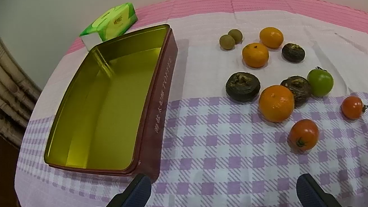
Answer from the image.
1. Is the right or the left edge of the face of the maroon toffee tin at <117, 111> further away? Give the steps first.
Normal (right, down, forward): (-0.24, -0.56, -0.79)
Result: Left.
